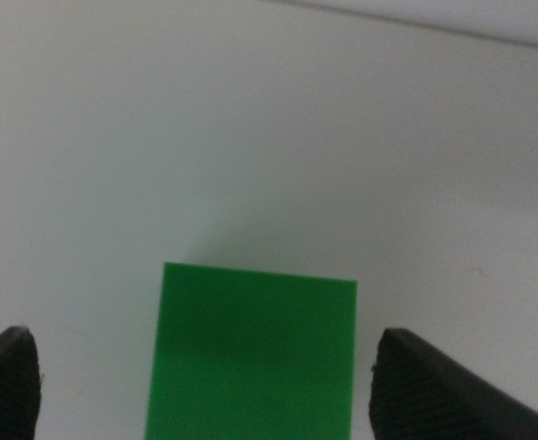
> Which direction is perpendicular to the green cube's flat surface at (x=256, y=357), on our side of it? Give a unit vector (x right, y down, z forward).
x=0.14, y=-0.17, z=-0.98
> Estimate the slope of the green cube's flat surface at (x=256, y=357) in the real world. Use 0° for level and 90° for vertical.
2°.
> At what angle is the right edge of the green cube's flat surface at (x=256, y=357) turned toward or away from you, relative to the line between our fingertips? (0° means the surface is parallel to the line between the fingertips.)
Toward me by 1°.
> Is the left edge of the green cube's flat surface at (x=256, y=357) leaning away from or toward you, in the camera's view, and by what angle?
Toward me by 7°.
